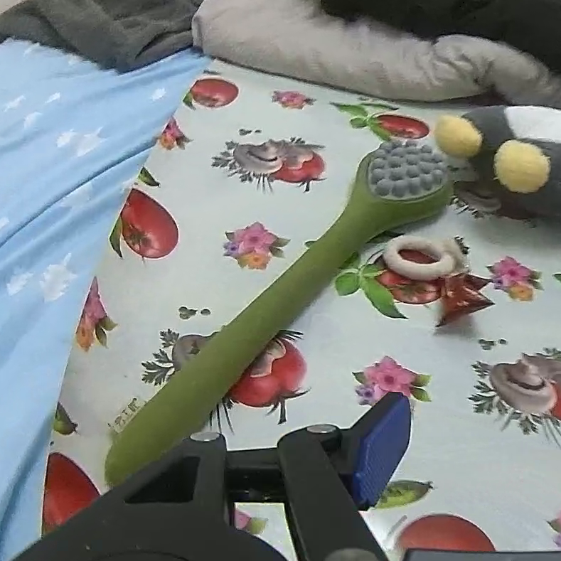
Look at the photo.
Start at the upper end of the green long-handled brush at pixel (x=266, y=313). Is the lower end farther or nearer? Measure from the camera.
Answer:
Nearer.
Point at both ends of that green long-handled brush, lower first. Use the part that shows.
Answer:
(x=115, y=490) and (x=436, y=148)
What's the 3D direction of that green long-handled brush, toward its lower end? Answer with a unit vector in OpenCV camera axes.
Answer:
x=-0.60, y=0.57, z=-0.56
